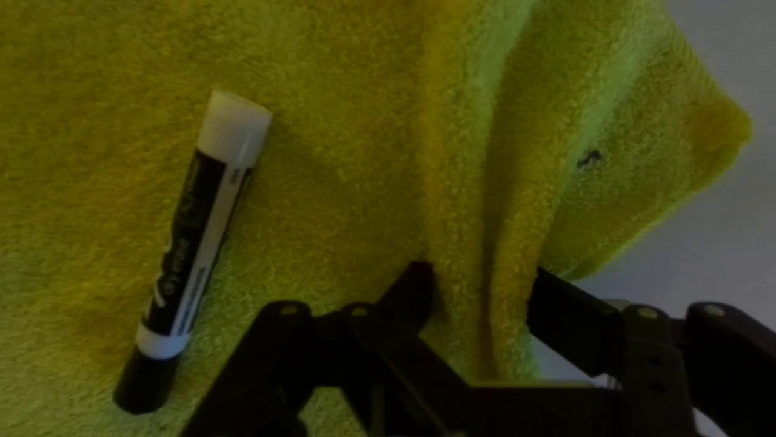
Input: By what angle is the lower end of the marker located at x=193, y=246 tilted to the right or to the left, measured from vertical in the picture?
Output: 19° to the left.
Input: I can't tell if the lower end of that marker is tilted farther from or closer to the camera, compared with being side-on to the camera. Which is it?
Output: Farther from the camera.
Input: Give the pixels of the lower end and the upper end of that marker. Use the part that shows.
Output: x=135, y=413 and x=244, y=99
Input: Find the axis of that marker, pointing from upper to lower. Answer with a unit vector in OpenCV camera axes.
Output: [-0.41, 0.88, 0.25]
